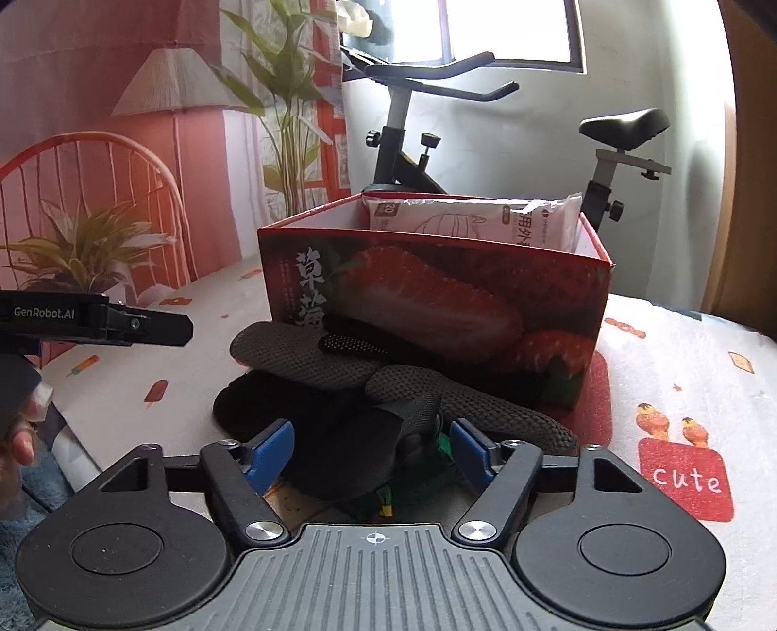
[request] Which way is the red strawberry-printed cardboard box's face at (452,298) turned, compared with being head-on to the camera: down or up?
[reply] down
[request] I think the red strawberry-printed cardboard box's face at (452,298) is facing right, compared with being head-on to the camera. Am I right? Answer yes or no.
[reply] no
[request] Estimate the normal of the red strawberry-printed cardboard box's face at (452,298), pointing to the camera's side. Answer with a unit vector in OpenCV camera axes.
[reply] (-0.40, 0.41, -0.82)
